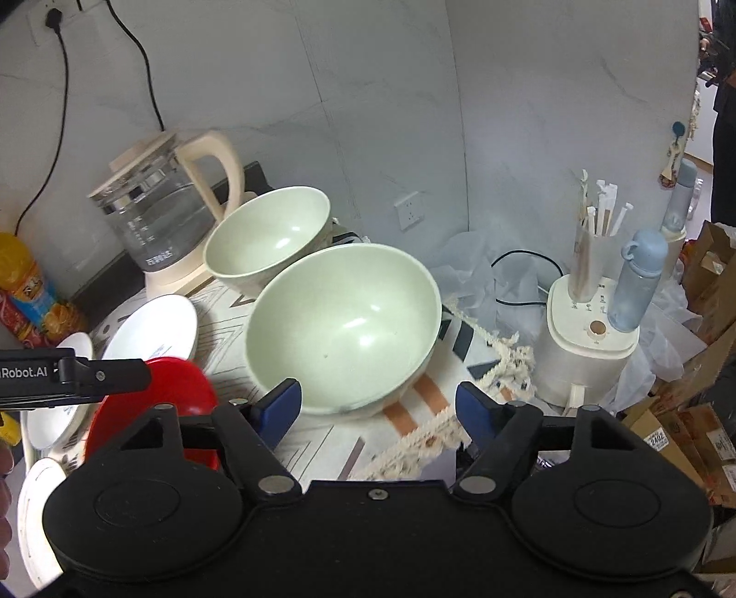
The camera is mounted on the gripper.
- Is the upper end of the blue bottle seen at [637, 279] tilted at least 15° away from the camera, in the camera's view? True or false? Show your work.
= Ends: upper [651, 228]; lower [619, 330]
Axis, lower to upper (right, down, forward): x=-0.28, y=-0.69, z=-0.67
Result: False
